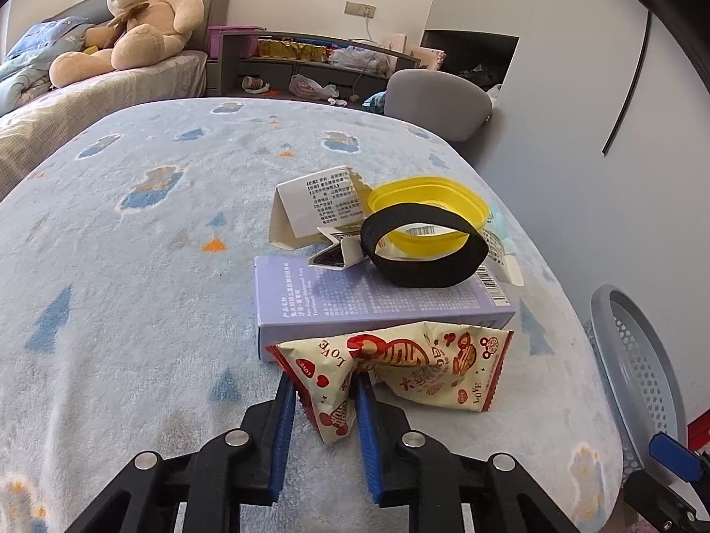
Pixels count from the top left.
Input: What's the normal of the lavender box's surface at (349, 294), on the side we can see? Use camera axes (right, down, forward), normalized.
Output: (0.24, -0.72, -0.65)
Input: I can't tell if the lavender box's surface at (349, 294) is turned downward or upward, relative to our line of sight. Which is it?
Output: Up
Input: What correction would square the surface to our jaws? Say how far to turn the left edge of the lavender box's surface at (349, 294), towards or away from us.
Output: Turn it away from us by 9°
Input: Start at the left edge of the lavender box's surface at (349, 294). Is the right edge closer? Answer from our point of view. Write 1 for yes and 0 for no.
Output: 0
